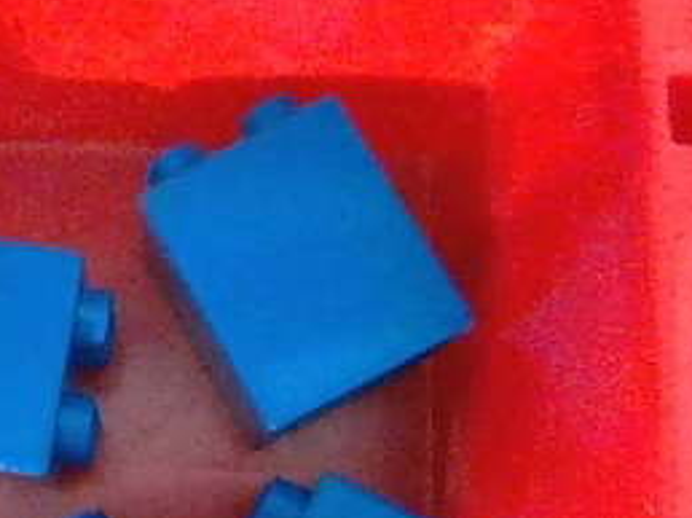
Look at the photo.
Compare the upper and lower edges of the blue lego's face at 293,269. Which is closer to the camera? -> The lower edge.
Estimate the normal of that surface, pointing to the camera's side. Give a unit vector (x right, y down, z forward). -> [0.15, -0.26, -0.95]
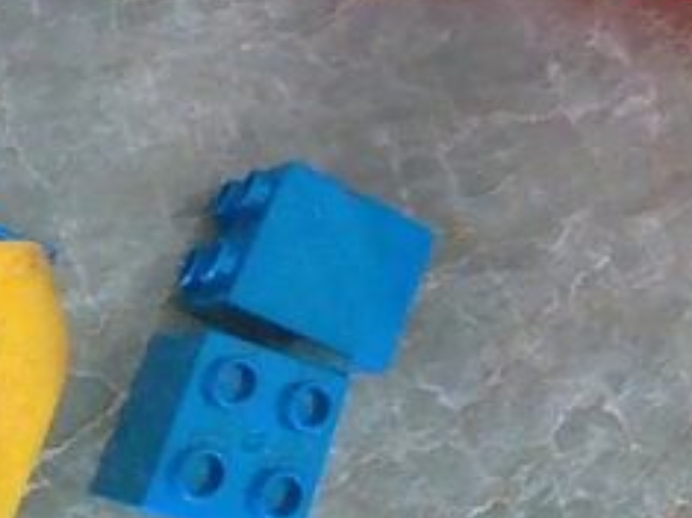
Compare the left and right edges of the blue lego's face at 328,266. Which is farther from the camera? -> The right edge.
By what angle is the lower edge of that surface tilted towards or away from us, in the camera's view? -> 4 degrees towards us.
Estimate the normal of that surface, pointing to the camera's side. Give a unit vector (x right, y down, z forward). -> [0.41, -0.07, -0.91]
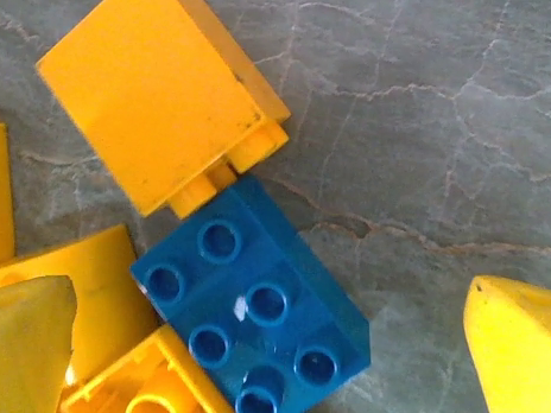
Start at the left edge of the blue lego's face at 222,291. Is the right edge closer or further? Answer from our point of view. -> Closer.
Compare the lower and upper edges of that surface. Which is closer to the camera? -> The upper edge.
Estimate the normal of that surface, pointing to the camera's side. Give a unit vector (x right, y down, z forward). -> [-0.16, 0.17, -0.97]
